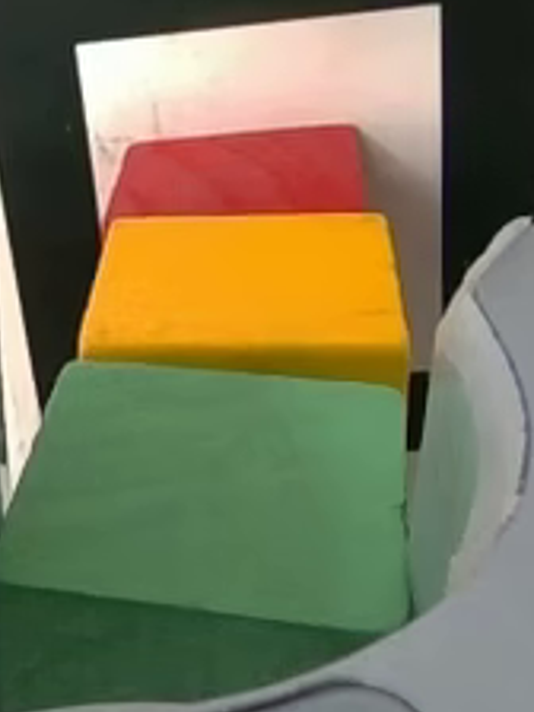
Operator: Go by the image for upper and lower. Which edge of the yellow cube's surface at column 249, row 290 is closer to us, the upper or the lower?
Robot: The lower edge
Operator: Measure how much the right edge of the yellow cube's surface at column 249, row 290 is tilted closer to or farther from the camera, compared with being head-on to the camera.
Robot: 6° closer to the camera
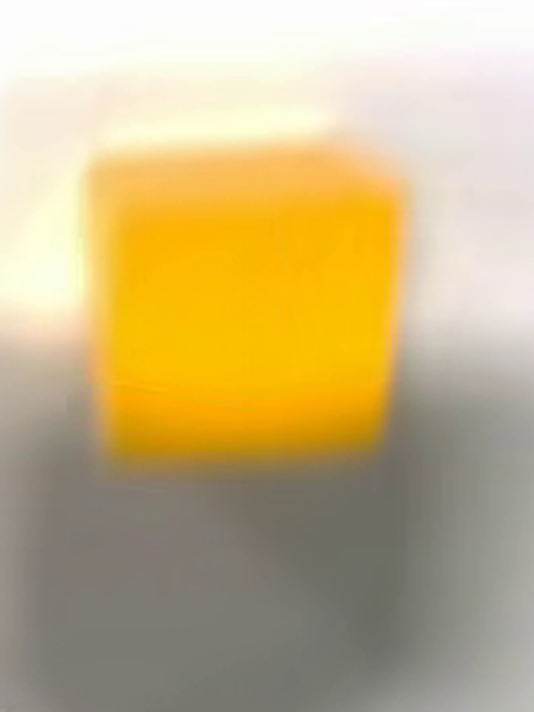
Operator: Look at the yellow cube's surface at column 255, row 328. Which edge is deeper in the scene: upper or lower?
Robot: The lower edge
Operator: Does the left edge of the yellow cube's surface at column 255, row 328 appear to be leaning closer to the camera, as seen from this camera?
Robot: Yes
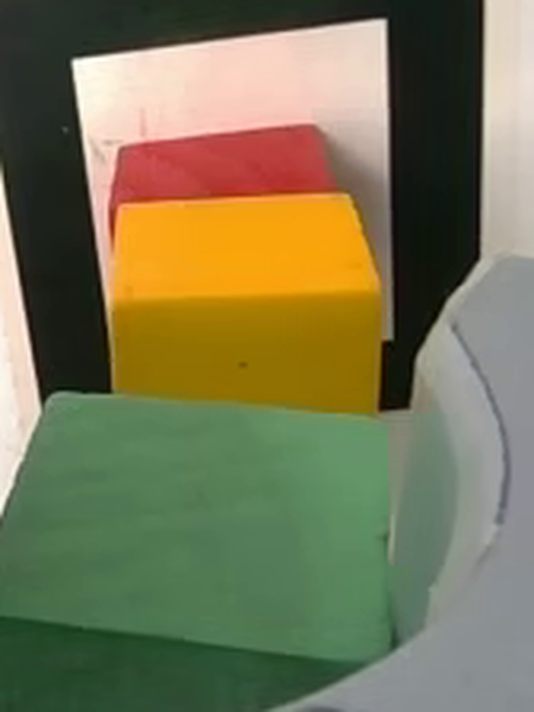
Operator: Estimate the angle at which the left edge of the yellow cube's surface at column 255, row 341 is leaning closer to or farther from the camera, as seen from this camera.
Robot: 2° closer to the camera
